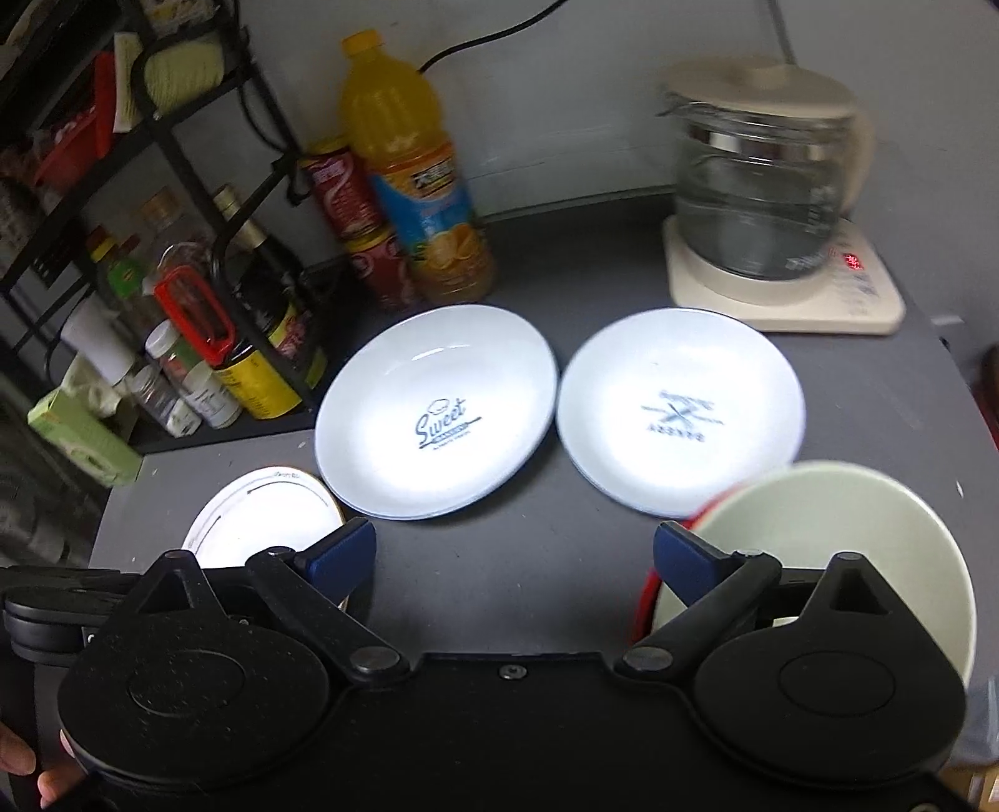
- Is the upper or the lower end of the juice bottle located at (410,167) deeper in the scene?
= The lower end.
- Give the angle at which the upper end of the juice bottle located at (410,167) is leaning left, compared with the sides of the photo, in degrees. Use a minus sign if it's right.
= 22
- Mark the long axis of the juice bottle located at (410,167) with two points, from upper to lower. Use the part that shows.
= (355,33) and (466,304)
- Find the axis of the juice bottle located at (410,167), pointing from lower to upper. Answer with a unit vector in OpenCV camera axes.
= [-0.29, -0.66, -0.70]
